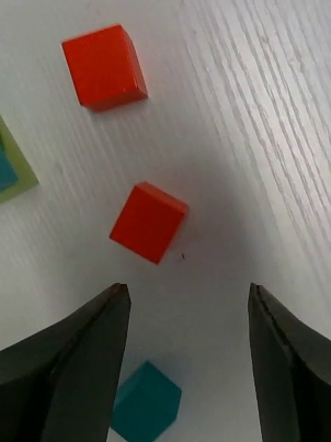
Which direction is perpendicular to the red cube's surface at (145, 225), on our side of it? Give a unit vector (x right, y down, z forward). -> (-0.12, 0.13, -0.98)
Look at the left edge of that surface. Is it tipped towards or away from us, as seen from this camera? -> away from us
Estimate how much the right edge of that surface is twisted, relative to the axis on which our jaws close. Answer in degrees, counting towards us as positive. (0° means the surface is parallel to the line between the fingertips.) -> 2
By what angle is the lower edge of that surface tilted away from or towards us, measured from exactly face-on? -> 8° away from us
